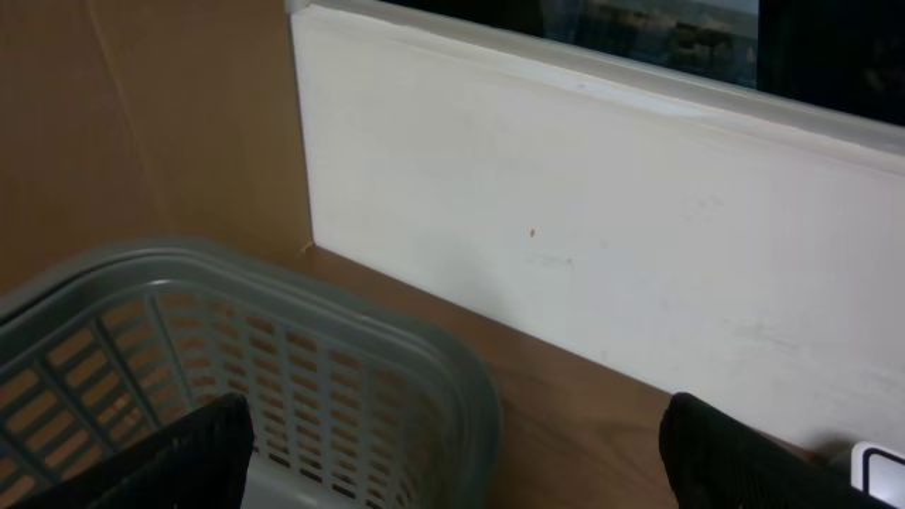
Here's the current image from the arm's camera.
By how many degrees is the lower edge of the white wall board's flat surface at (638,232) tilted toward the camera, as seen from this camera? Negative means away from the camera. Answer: -30
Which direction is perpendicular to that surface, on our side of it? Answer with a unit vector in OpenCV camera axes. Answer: (-0.41, 0.54, -0.73)
